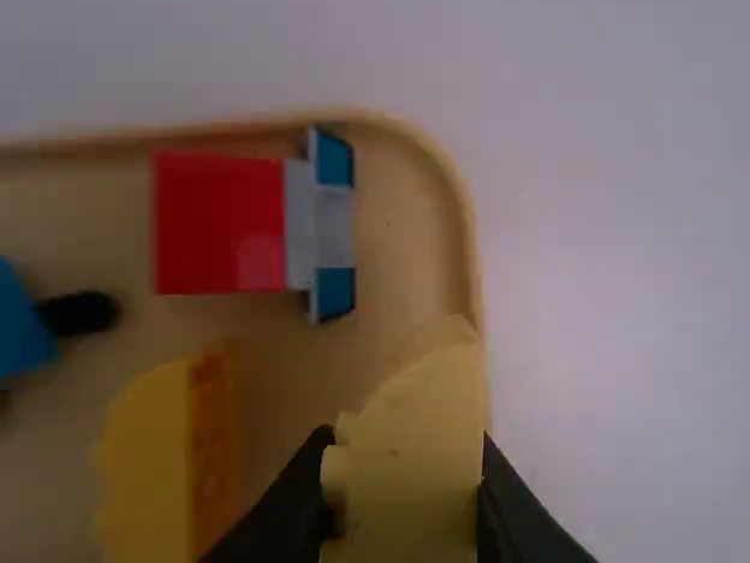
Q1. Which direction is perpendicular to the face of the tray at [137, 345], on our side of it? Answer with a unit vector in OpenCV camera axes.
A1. [-0.04, 0.06, -1.00]

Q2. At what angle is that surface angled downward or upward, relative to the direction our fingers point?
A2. 23° up

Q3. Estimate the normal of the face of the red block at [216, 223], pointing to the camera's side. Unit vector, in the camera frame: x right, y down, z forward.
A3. [0.35, 0.05, -0.93]

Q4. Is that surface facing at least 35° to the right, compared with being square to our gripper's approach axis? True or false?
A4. False

